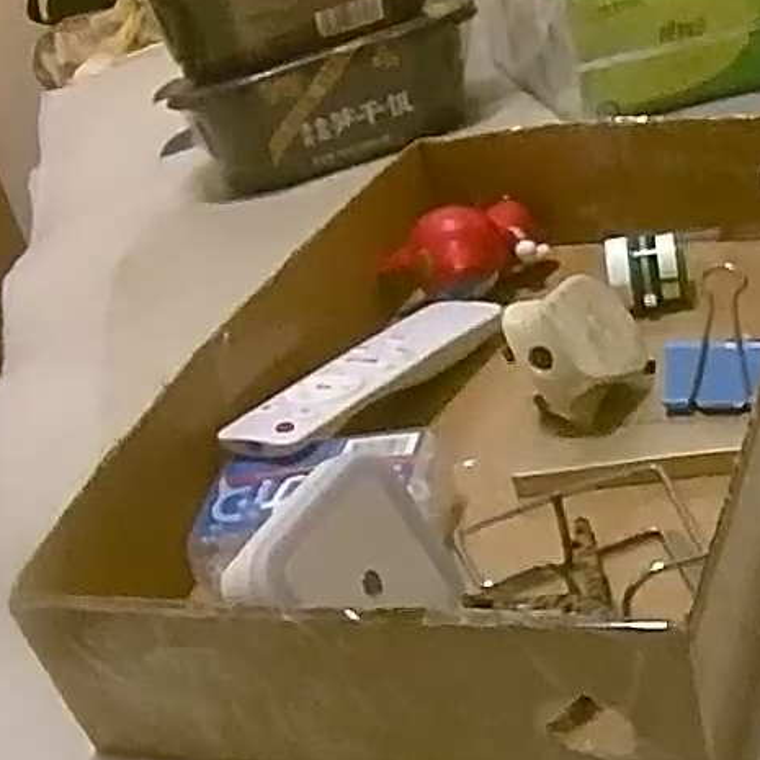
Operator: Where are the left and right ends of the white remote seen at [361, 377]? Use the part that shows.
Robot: [228, 456] and [497, 303]
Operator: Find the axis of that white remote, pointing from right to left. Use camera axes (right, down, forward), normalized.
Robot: [-0.62, 0.35, -0.70]
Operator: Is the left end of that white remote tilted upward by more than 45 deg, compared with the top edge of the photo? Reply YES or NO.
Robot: NO
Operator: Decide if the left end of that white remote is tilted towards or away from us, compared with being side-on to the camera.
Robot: Towards
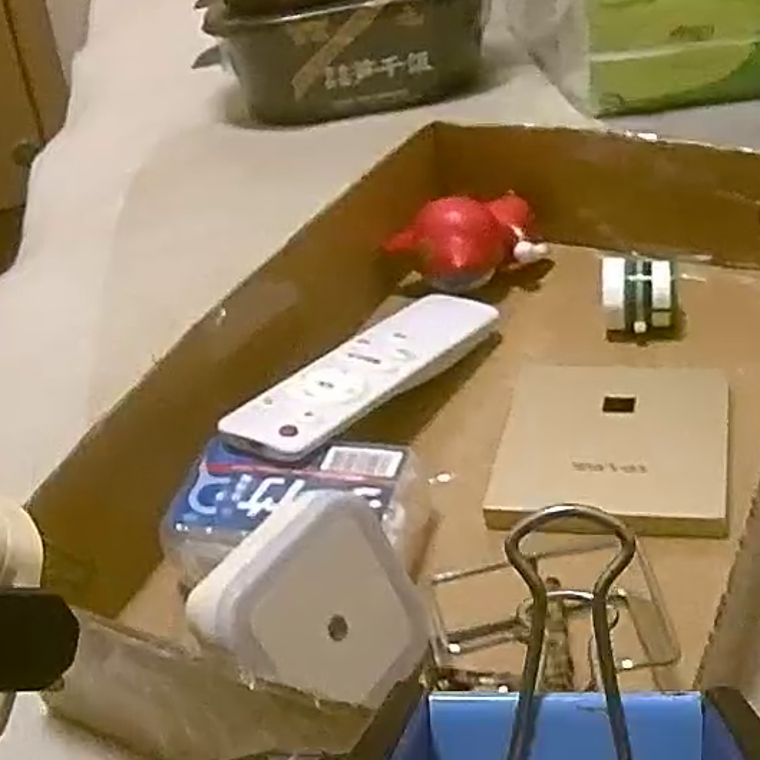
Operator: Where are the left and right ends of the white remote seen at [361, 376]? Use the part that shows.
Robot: [233, 456] and [490, 298]
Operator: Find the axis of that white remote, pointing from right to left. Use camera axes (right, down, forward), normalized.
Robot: [-0.60, 0.37, -0.71]
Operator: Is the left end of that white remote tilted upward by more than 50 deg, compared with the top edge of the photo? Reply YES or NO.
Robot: NO
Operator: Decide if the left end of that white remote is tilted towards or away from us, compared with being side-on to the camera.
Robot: Towards
